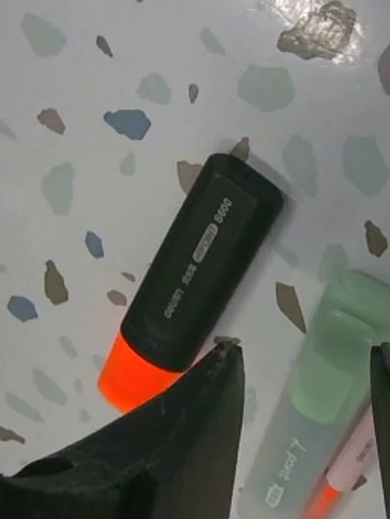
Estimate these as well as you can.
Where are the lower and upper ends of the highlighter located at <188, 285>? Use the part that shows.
<114, 409> and <258, 167>
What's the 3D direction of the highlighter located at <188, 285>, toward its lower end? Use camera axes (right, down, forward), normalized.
x=-0.40, y=0.69, z=0.60
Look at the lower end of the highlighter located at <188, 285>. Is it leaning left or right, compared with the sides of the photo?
left
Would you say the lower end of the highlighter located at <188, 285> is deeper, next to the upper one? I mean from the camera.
yep
